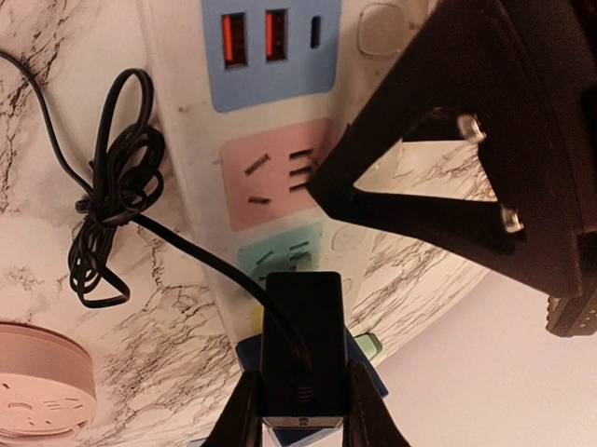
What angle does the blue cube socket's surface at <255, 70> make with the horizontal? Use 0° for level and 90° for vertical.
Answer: 6°
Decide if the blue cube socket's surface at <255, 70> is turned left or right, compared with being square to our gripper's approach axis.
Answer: right
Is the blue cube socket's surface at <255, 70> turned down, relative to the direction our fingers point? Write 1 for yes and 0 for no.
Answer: 1
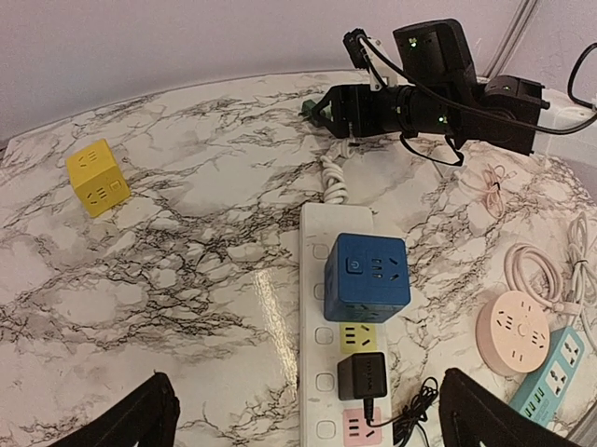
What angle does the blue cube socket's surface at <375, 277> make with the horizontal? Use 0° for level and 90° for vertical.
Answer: 1°
